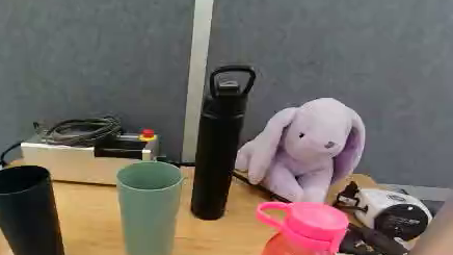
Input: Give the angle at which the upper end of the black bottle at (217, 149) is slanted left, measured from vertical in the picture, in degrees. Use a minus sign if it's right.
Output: -9
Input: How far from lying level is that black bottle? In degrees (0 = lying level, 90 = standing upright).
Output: 88 deg
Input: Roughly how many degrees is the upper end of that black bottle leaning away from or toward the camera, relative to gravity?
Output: toward by 1 deg
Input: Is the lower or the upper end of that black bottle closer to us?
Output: upper
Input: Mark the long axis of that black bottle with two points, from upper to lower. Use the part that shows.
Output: (230, 66) and (205, 219)
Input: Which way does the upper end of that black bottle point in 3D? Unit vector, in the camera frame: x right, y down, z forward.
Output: x=0.11, y=-0.96, z=-0.26
